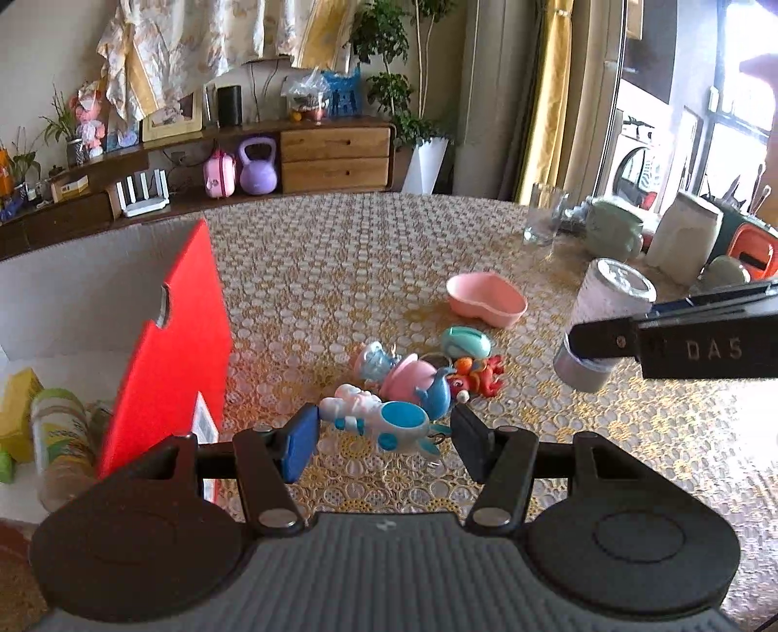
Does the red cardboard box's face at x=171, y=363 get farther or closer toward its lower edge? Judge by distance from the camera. closer
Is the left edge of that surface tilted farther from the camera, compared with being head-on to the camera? no
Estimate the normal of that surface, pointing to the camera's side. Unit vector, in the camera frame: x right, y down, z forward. (0.98, -0.08, 0.20)
